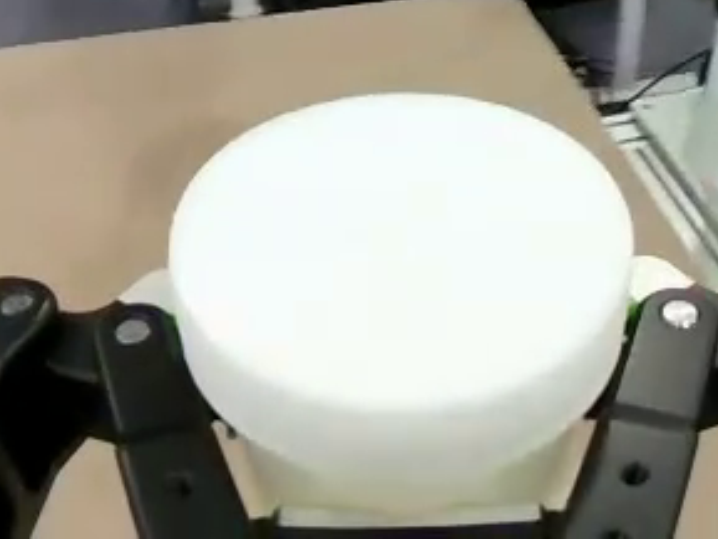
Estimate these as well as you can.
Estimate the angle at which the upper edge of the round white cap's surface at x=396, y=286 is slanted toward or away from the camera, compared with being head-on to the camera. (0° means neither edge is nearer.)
Away by 36°.
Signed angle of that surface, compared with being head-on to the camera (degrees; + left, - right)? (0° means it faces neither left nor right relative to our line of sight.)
6
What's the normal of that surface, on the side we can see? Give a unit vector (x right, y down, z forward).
[-0.11, -0.61, -0.79]
